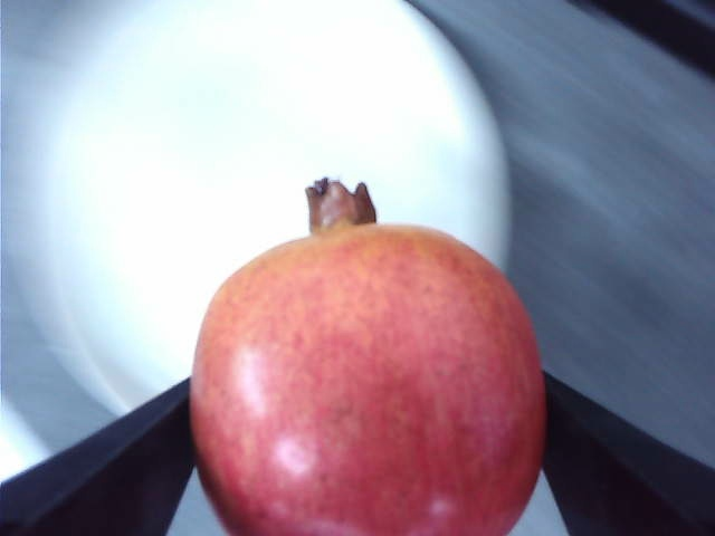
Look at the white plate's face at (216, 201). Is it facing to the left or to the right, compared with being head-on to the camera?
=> Left.
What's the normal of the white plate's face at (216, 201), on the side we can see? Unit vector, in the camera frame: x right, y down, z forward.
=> x=-0.25, y=-0.03, z=-0.97
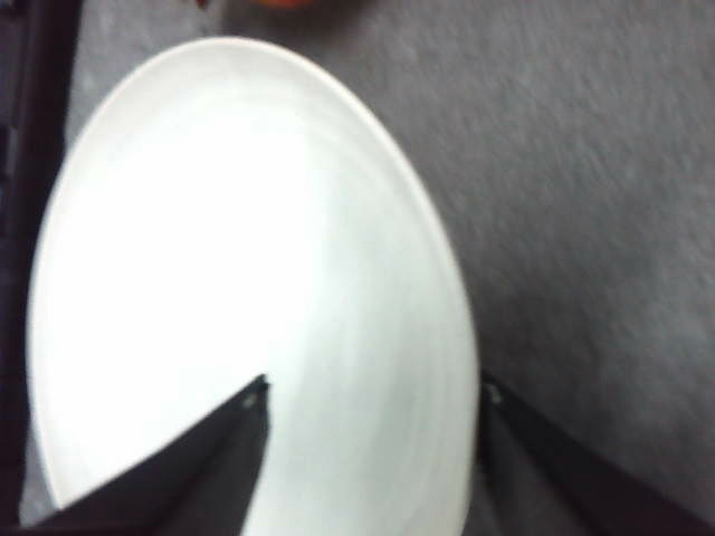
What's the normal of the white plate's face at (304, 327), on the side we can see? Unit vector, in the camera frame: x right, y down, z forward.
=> x=-0.59, y=-0.03, z=-0.81
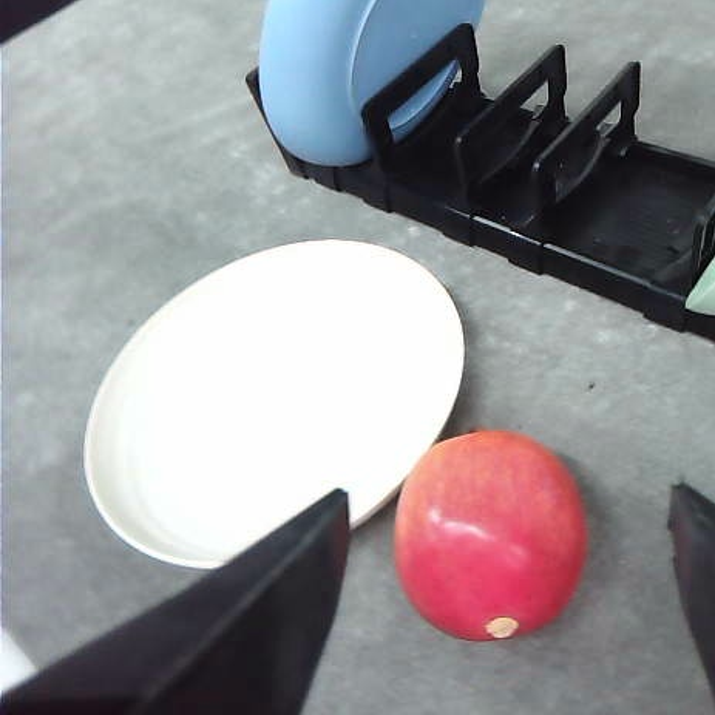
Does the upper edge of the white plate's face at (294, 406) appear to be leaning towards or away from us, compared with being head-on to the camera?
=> Away.
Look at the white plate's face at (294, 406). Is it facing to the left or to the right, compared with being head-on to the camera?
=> Left.
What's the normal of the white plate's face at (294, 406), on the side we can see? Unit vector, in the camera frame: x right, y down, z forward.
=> x=-0.33, y=-0.59, z=-0.74
